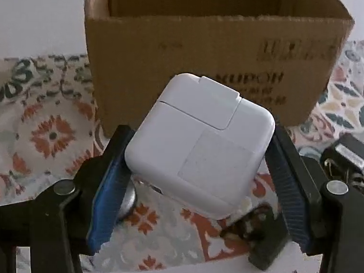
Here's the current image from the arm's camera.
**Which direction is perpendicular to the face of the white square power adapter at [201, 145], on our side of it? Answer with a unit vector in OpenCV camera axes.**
[0.00, -0.27, -0.96]

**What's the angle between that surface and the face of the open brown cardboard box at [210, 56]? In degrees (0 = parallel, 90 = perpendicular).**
70 degrees

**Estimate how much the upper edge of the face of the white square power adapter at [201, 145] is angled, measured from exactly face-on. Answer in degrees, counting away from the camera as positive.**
14

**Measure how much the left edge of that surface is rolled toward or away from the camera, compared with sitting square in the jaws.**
toward by 2 degrees

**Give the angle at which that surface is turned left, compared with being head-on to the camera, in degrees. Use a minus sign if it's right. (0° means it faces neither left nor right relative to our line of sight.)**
-3

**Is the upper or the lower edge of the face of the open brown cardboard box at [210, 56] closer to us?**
upper

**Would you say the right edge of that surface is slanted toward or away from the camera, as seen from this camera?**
away

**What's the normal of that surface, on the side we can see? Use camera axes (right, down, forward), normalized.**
[0.12, 0.81, -0.57]

